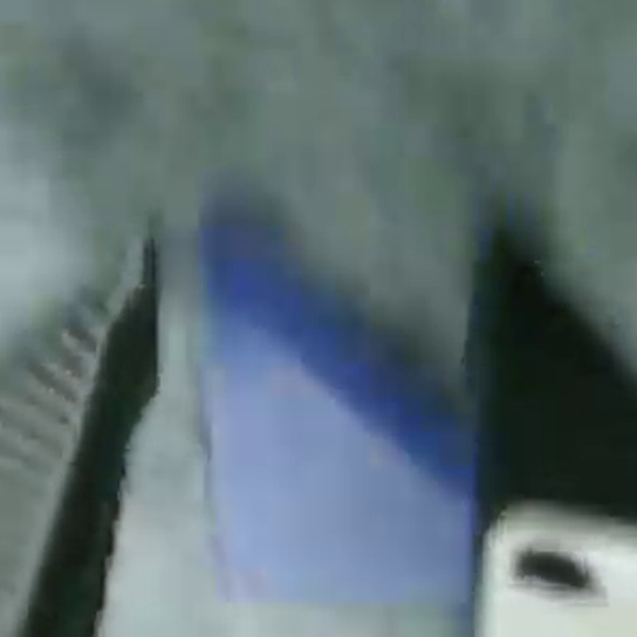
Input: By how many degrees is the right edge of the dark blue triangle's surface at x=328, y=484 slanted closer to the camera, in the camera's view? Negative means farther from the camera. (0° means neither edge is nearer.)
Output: 0
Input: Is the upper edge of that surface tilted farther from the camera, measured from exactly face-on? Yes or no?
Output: No.
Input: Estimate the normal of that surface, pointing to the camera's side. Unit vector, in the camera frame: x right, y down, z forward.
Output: x=0.00, y=0.48, z=-0.88
